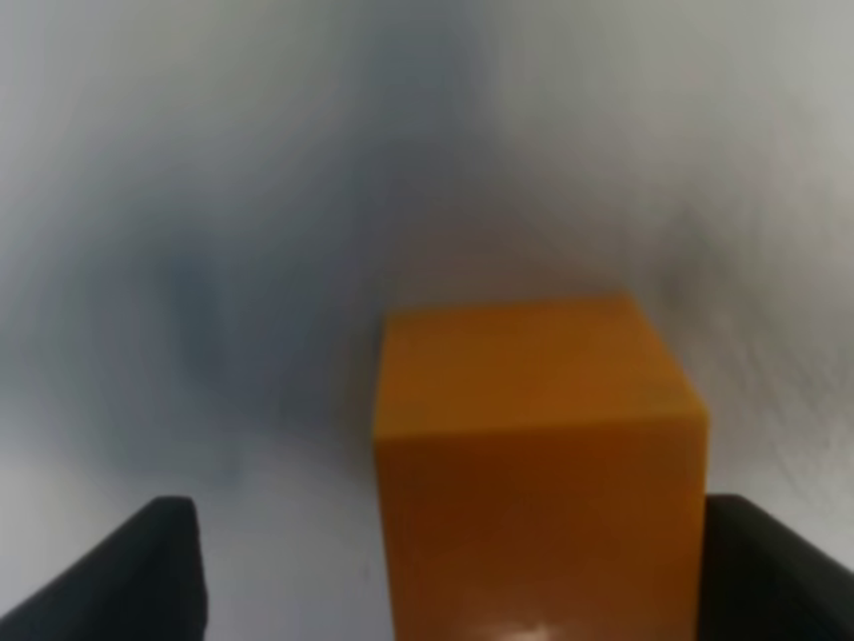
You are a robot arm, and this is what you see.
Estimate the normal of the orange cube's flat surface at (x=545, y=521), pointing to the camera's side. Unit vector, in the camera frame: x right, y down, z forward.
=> [0.00, 0.33, -0.94]
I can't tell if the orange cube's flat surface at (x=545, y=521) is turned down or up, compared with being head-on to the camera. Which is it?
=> Down.
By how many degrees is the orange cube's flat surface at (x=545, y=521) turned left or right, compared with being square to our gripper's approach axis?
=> 0 deg.
